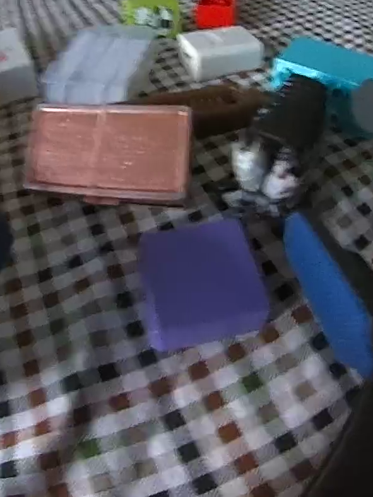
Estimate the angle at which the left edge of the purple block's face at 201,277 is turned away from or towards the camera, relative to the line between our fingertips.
away by 6°
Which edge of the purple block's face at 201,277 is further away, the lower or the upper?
upper
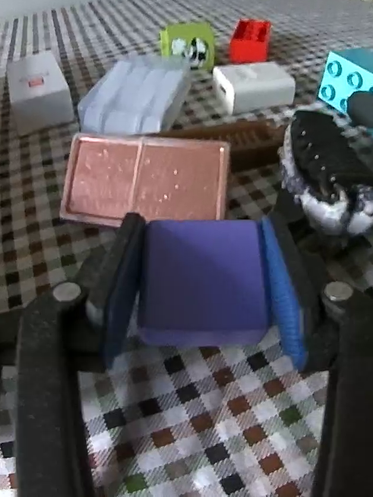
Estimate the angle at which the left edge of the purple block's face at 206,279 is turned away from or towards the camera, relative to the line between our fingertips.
away by 1°
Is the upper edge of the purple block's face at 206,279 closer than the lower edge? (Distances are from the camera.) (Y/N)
N
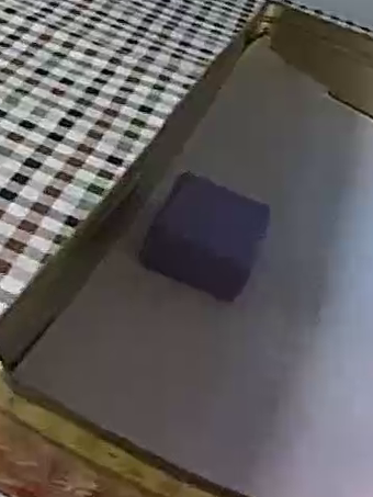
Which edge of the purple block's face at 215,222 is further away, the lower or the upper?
upper
